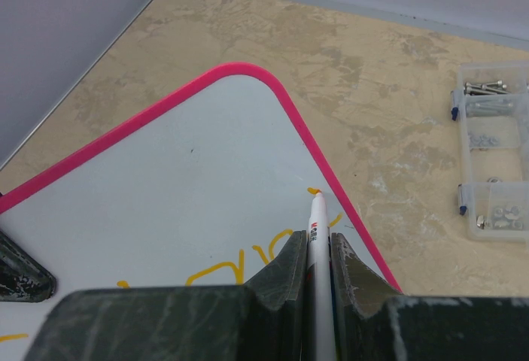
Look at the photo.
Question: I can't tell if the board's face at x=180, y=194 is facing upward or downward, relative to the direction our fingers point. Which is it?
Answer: upward

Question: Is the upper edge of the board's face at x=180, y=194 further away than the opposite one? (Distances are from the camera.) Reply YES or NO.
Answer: NO

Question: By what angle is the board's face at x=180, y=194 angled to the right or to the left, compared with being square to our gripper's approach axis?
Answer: to the right by 19 degrees

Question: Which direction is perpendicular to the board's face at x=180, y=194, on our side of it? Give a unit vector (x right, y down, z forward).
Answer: x=0.12, y=0.31, z=-0.94

